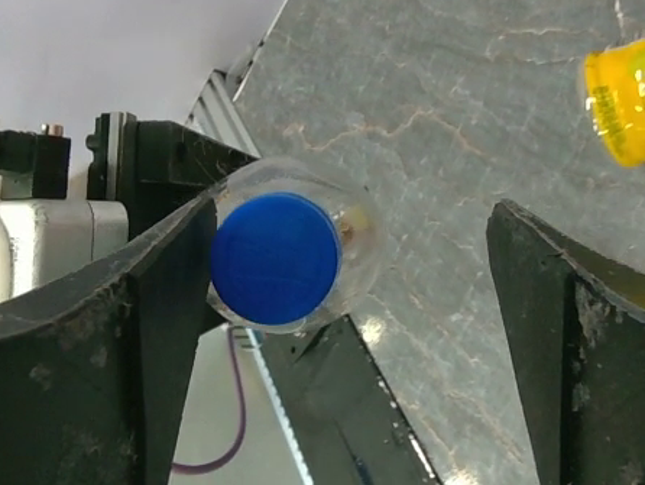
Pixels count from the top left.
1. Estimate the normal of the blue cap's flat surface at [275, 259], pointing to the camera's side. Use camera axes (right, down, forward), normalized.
(-0.05, 0.16, -0.99)
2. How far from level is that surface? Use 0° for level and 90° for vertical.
49°
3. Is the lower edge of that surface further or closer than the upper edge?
further
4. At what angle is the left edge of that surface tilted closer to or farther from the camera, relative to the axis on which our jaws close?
0°
